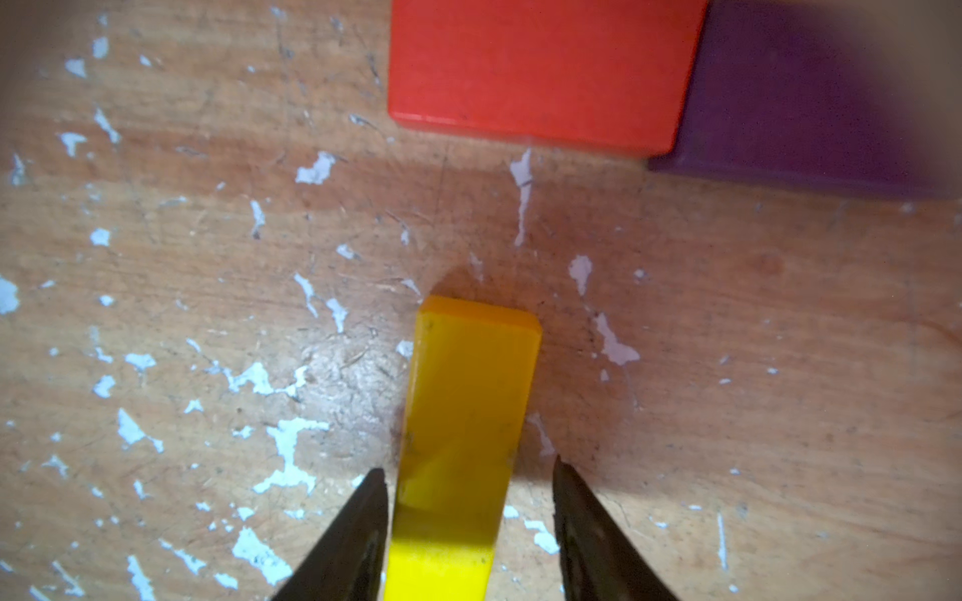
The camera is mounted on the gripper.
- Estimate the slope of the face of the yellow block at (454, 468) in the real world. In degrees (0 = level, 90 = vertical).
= 3°
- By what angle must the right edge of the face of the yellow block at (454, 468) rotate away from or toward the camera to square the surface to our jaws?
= 0°
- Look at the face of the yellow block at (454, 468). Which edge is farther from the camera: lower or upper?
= Lower
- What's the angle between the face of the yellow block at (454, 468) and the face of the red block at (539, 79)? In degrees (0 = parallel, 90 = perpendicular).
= 1°
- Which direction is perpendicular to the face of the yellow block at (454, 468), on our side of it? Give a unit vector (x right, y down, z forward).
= [0.03, 0.25, -0.97]
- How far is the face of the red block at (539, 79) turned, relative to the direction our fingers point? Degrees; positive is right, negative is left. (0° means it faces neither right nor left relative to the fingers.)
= -1
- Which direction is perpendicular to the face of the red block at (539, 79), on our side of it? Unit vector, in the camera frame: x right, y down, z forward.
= [0.01, 0.25, -0.97]
